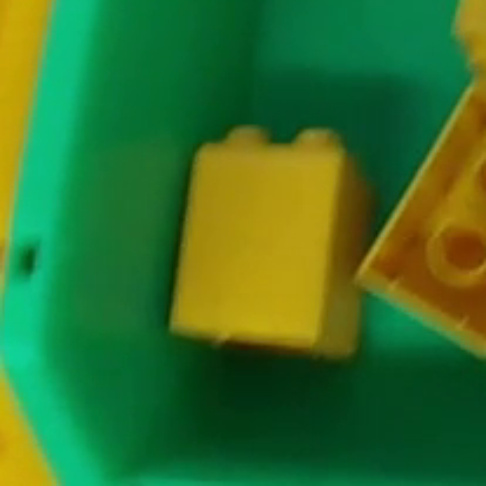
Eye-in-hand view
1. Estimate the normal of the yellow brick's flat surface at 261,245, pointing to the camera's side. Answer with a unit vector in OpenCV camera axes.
x=-0.35, y=-0.21, z=-0.91
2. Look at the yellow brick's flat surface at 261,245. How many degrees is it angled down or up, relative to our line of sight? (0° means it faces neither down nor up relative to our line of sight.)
up by 13°
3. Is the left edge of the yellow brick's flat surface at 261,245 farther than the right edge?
yes
